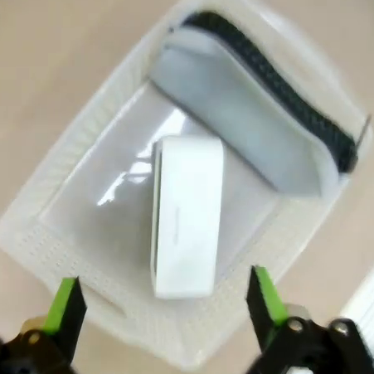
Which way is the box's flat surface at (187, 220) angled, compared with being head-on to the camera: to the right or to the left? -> To the right.
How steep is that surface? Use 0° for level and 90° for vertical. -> 2°.
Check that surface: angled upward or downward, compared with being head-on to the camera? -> Downward.
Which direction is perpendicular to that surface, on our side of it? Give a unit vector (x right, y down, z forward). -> x=0.18, y=0.11, z=-0.98
